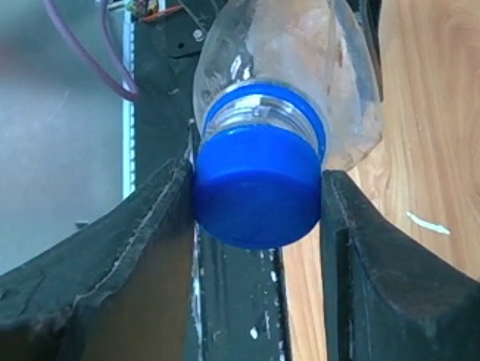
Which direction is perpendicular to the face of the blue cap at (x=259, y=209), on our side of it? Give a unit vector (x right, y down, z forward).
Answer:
(-0.04, 0.67, -0.74)
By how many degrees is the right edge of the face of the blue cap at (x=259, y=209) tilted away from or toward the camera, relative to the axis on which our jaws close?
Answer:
1° away.
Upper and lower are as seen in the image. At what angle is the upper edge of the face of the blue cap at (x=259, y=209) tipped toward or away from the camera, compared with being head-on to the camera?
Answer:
44° toward.
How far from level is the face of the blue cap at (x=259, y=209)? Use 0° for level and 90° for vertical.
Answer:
60°.
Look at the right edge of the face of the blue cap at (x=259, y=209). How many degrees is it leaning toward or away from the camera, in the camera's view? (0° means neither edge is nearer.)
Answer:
1° toward.
